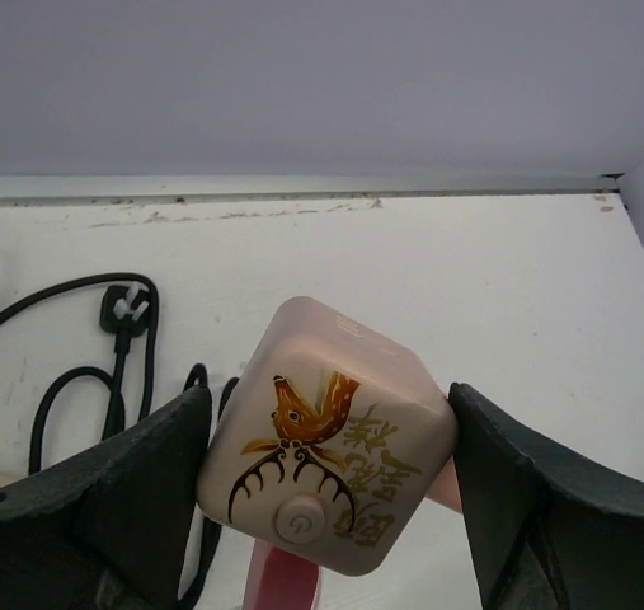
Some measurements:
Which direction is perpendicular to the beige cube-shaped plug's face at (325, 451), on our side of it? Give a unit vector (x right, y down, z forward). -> [0.04, 0.12, -0.99]
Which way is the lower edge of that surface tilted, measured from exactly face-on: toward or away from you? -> Away
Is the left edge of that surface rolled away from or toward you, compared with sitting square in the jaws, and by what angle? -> 6 degrees toward
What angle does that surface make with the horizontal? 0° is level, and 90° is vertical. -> 34 degrees
